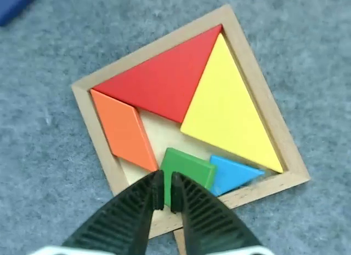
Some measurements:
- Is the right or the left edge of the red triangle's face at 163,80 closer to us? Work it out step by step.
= Normal (right, down, forward): (-0.22, -0.06, -0.97)
Result: The right edge
